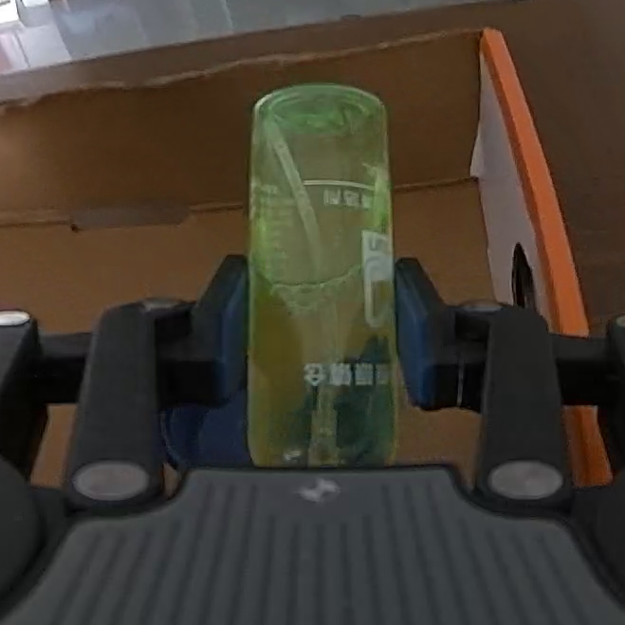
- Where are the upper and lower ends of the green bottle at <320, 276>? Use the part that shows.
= <318, 84> and <323, 466>
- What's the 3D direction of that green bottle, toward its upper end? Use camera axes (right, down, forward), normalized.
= [-0.01, -0.96, 0.29]
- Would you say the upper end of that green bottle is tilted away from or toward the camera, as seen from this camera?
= away from the camera
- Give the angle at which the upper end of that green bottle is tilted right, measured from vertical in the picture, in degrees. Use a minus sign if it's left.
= -1
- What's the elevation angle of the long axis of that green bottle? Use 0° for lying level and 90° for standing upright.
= 22°
